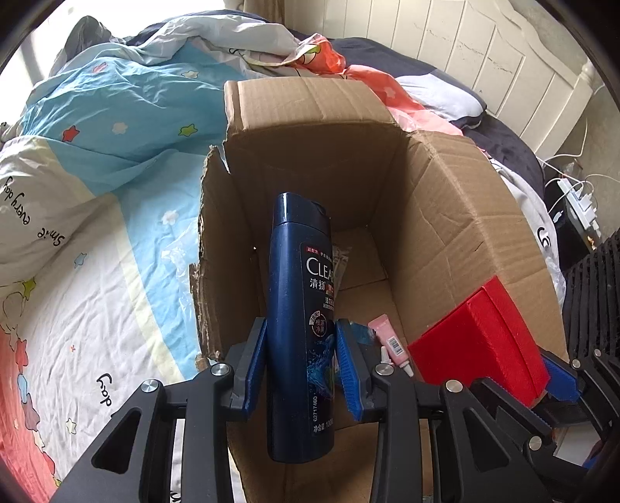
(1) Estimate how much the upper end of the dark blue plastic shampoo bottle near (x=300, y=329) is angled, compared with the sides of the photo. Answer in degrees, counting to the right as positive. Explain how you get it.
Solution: Ends: upper (x=302, y=192); lower (x=298, y=463)
Result: 1
